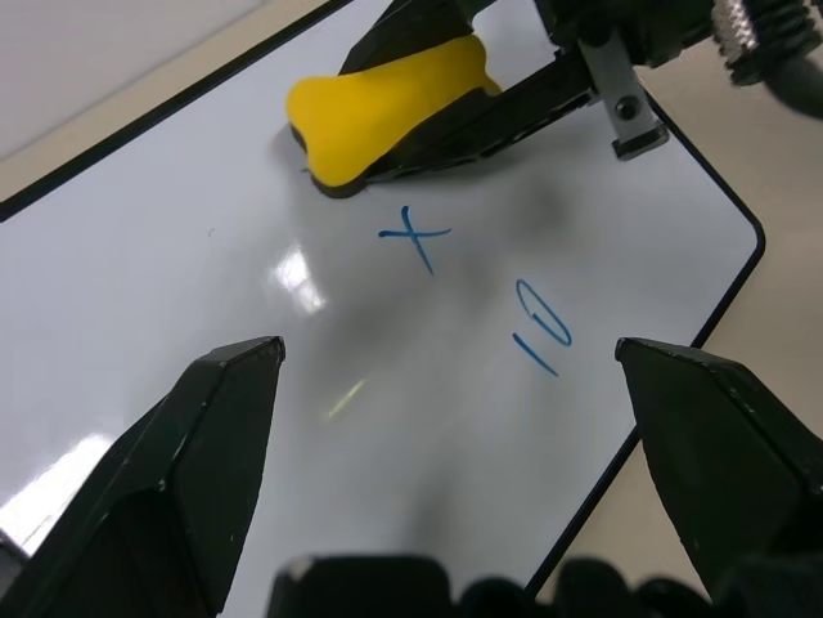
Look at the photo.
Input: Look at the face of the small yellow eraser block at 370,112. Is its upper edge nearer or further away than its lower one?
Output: further away
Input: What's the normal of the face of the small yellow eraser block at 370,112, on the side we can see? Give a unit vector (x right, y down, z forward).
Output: (0.16, -0.09, -0.98)
